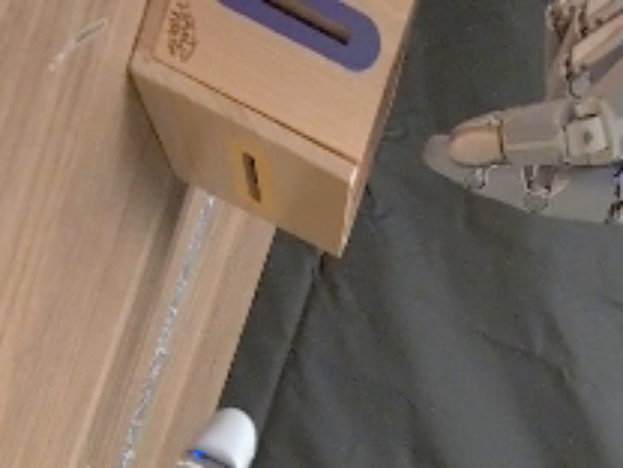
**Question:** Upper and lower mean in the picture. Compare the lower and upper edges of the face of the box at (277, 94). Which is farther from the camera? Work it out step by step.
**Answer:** Normal (right, down, forward): x=0.01, y=-0.27, z=-0.96
Result: the upper edge

